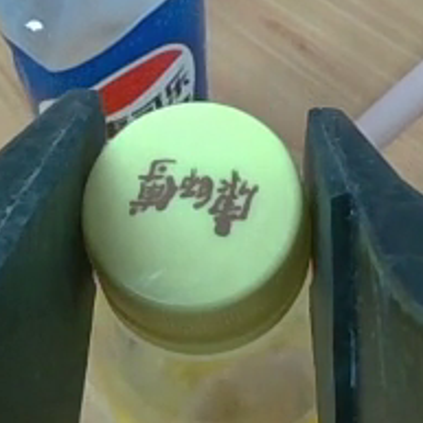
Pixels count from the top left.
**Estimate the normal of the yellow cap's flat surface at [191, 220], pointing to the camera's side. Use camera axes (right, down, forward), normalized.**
x=-0.05, y=-0.40, z=-0.92

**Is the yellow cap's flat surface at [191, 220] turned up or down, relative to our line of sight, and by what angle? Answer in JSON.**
{"direction": "up", "degrees": 23}

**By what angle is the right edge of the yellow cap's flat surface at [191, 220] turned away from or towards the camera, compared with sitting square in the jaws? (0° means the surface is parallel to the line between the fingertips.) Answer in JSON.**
{"direction": "none", "degrees": 0}

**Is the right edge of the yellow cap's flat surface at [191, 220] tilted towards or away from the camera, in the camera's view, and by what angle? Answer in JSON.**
{"direction": "towards", "degrees": 4}

